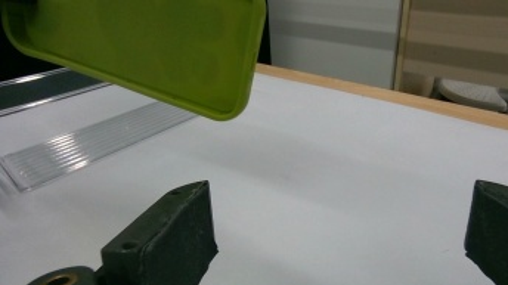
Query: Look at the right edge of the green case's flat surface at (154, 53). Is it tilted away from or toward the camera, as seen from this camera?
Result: toward
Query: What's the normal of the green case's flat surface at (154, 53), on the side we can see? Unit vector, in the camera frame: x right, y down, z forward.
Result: (-0.36, 0.23, -0.90)
